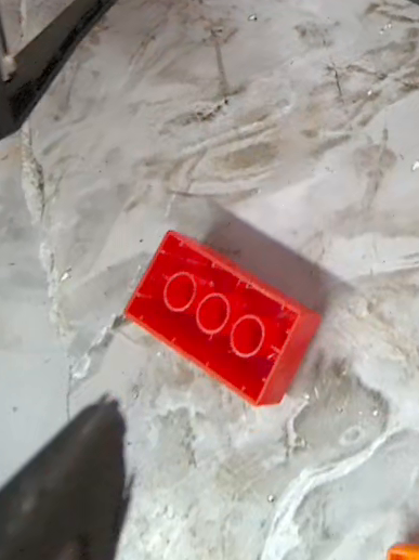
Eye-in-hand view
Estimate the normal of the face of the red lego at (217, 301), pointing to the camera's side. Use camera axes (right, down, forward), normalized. (-0.50, -0.07, -0.86)
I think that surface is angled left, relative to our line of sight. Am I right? Yes
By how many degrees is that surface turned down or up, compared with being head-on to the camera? Up by 3 deg
